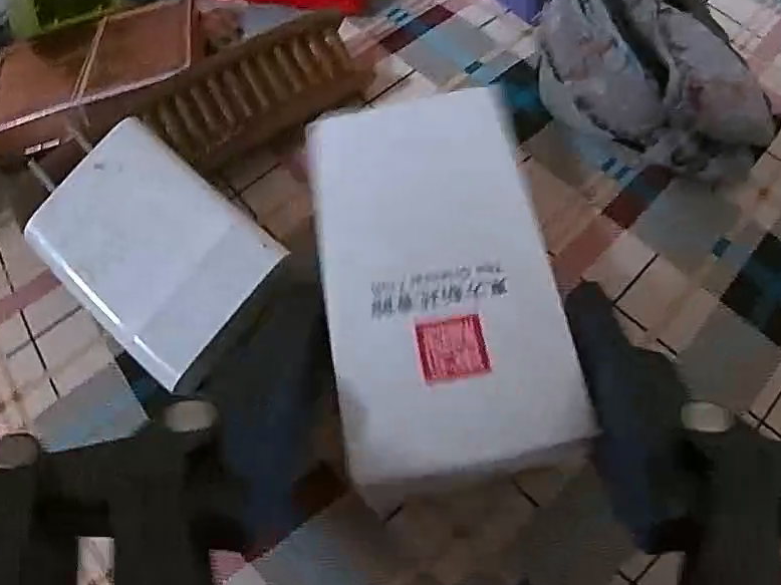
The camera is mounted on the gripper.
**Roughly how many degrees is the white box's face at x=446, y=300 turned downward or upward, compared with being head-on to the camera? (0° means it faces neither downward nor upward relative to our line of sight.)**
Upward by 22 degrees

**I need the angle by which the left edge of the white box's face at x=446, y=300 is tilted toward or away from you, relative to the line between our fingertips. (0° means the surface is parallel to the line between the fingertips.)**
Away from me by 3 degrees

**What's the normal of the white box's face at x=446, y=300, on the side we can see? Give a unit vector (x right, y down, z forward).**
[-0.12, -0.38, -0.92]

